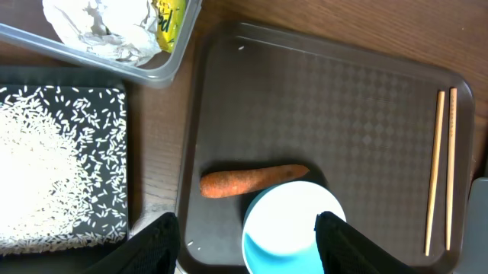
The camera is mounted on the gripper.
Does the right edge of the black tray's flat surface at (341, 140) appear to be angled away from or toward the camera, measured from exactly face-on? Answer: away
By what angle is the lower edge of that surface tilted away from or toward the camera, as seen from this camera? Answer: 0 degrees
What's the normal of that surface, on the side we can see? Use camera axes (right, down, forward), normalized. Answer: x=0.22, y=-0.02, z=-0.97
